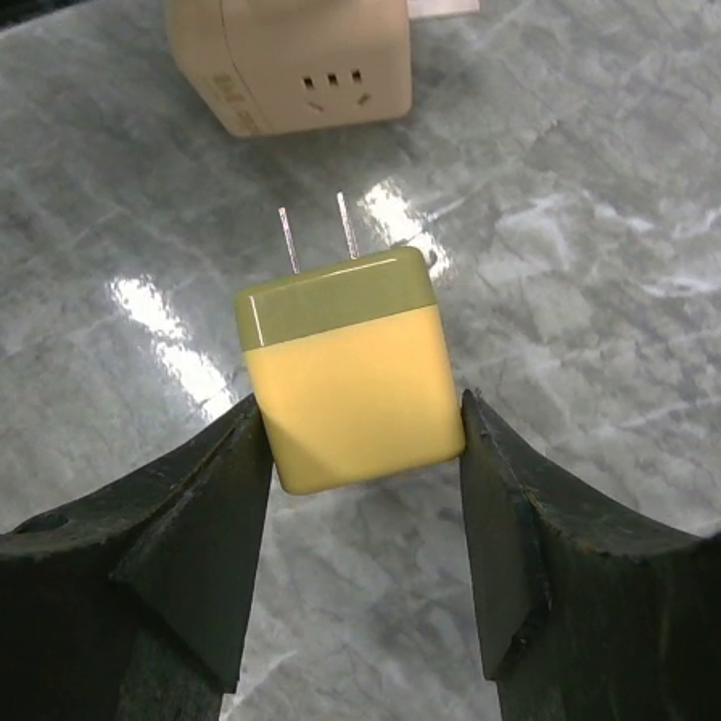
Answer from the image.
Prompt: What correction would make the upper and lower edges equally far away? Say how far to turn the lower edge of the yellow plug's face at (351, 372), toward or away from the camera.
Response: turn it 6° toward the camera

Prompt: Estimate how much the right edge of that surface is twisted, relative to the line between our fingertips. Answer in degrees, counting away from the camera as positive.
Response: -1

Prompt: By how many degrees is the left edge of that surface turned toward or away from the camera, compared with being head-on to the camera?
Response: 5° away from the camera

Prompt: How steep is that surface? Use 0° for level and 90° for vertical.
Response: 6°

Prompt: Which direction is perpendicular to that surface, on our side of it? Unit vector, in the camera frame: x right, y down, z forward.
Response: (-0.07, 0.08, -0.99)

